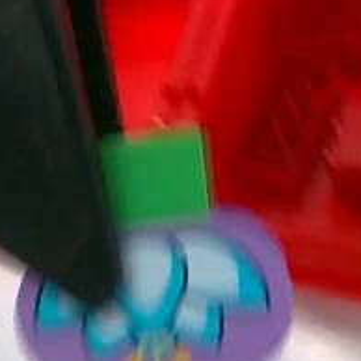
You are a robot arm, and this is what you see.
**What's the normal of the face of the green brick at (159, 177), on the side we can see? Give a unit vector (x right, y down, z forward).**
[-0.03, 0.04, -1.00]

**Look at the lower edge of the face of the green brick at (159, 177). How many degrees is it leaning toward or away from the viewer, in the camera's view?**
2 degrees away

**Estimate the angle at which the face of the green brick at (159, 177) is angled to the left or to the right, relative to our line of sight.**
3 degrees left

